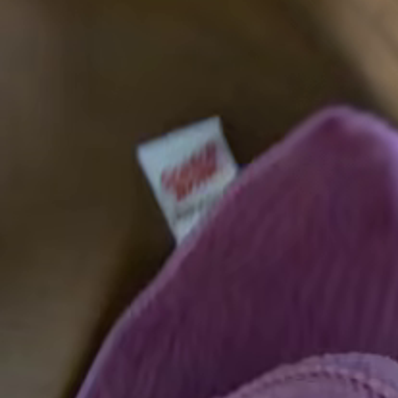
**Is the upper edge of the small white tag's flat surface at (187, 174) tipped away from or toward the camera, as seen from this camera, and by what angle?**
2° away from the camera

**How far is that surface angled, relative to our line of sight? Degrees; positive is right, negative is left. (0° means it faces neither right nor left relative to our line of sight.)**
22

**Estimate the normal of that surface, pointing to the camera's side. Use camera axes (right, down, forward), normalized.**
(0.39, 0.00, -0.92)

